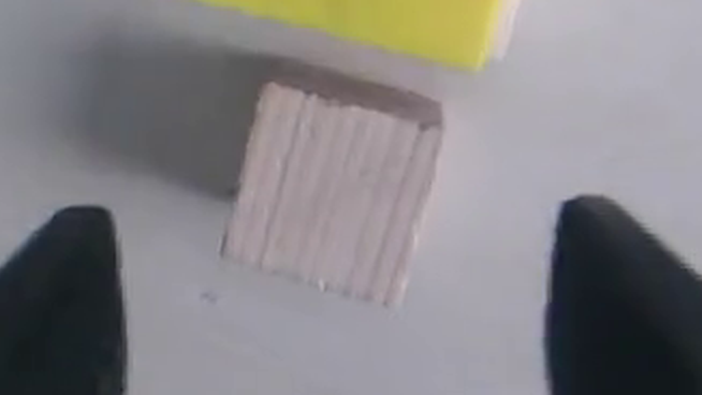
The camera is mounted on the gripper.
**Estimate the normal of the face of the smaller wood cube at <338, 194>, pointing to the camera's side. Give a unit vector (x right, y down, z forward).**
[-0.09, 0.25, -0.97]

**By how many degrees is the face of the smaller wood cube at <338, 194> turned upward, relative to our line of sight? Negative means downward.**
-14

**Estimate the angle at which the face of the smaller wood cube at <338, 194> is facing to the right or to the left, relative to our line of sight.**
6° to the left

